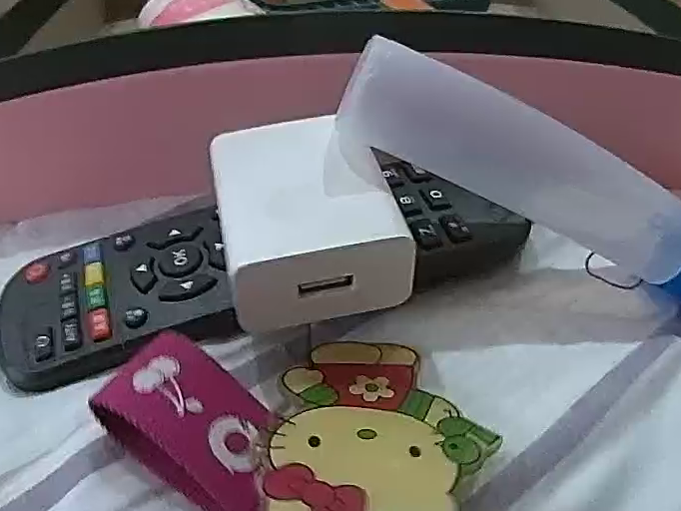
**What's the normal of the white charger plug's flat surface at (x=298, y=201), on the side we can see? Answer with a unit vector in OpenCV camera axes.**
[-0.05, -0.66, -0.75]

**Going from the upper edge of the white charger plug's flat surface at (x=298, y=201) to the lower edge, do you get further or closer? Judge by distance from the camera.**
Closer.

